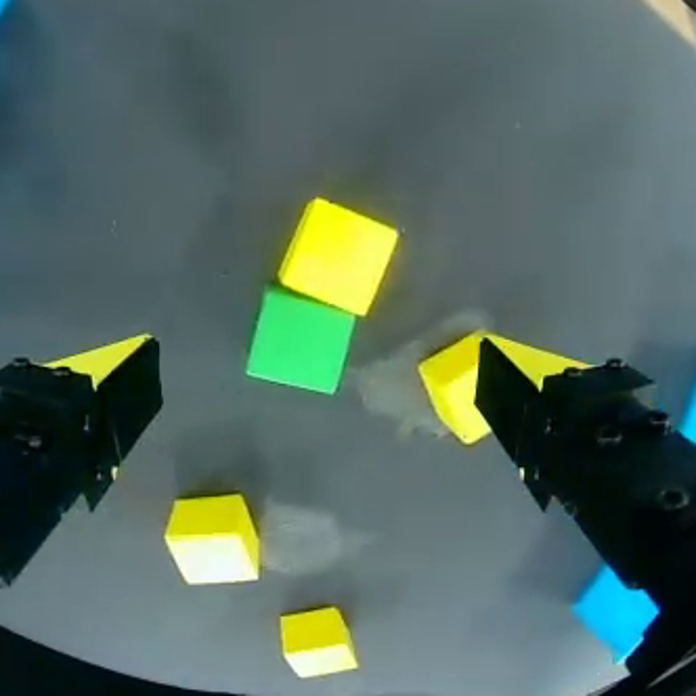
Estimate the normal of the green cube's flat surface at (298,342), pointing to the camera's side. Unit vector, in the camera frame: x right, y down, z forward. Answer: x=0.17, y=0.20, z=-0.96
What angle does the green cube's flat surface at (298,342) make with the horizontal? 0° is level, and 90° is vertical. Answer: 3 degrees
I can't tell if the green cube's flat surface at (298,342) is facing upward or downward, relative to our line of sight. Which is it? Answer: down
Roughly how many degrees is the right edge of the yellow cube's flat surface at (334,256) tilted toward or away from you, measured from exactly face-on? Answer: away by 5 degrees
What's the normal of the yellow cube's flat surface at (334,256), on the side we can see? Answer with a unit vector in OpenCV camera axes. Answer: x=0.11, y=0.20, z=-0.97
